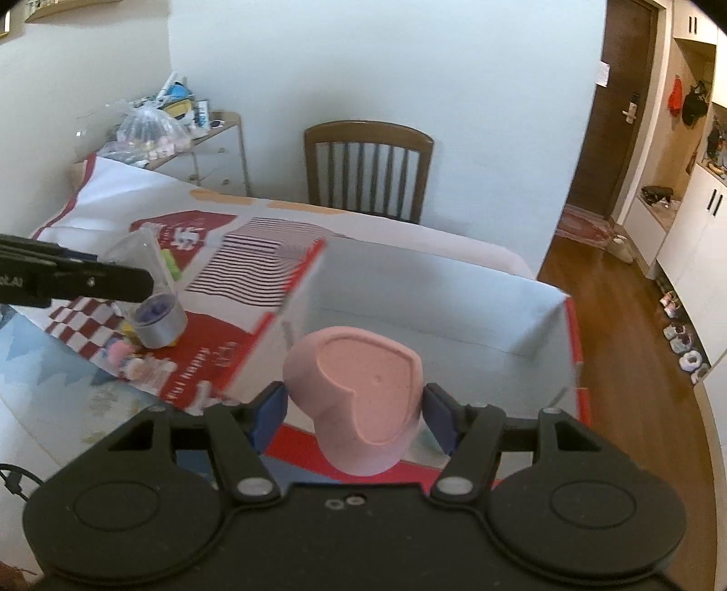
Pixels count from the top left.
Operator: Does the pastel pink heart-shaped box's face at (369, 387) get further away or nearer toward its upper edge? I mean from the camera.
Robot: further away
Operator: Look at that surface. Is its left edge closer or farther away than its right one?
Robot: closer
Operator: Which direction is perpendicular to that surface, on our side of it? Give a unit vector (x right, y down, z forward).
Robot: [0.26, -0.50, -0.82]
